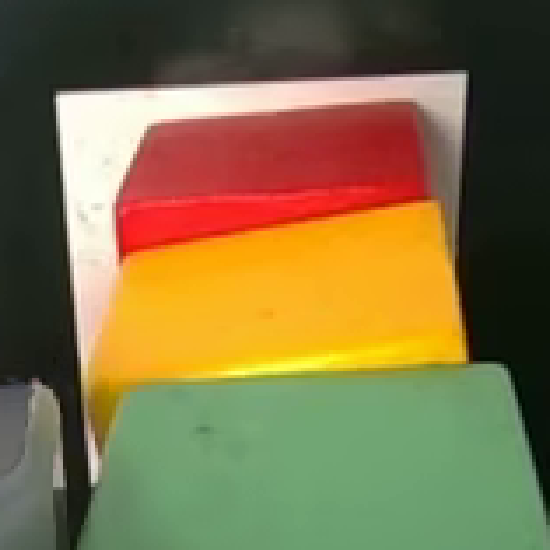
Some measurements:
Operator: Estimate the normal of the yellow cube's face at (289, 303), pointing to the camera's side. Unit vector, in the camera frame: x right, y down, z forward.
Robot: x=-0.14, y=-0.89, z=-0.43
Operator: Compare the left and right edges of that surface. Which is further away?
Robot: Left.
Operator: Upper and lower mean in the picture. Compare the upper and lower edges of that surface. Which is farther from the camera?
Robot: Upper.
